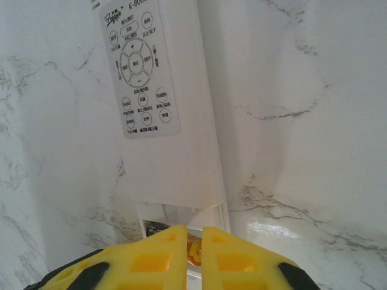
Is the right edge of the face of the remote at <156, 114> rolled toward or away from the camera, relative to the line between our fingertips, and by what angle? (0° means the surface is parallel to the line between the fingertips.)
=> toward the camera by 31°
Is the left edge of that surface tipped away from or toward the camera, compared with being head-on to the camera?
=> away from the camera
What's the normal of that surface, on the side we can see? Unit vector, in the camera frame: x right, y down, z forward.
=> x=-0.53, y=0.20, z=-0.82
